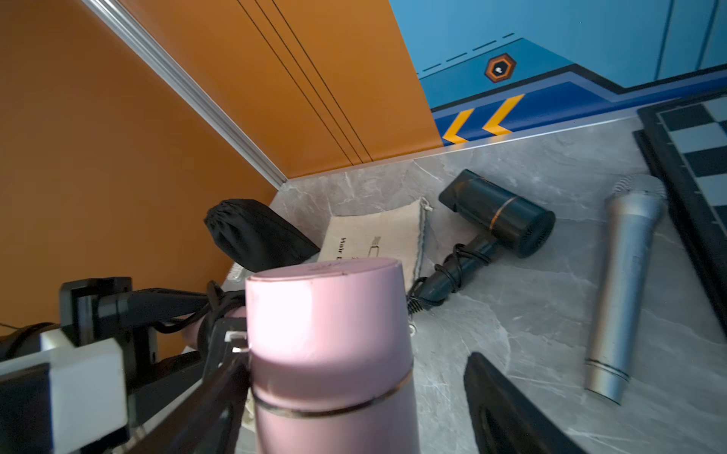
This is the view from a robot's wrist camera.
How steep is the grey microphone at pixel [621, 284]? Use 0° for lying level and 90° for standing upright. 4°
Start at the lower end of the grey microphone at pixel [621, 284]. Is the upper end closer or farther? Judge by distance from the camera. farther
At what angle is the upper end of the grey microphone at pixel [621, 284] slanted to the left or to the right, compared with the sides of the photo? right by 9°
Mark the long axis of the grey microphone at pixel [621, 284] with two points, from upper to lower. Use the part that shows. [639, 174] and [602, 396]
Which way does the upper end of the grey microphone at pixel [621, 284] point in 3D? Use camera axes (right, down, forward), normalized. x=0.45, y=-0.85, z=0.28
